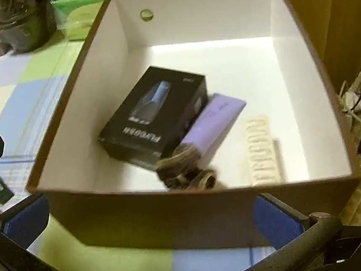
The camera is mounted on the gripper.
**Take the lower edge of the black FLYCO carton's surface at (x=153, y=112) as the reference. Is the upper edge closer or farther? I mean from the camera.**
farther

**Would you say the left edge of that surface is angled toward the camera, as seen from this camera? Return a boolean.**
false

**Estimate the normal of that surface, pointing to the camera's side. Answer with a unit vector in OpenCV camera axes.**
x=-0.12, y=-0.63, z=-0.77

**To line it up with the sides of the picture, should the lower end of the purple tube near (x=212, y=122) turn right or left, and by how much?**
turn it right by 37 degrees

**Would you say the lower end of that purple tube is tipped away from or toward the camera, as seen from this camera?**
toward the camera

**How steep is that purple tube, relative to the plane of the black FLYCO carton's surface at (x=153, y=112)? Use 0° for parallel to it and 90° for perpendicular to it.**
10 degrees

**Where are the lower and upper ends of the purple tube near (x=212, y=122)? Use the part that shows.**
(x=189, y=152) and (x=234, y=93)

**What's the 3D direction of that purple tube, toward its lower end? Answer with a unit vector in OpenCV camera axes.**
x=-0.50, y=0.59, z=-0.63

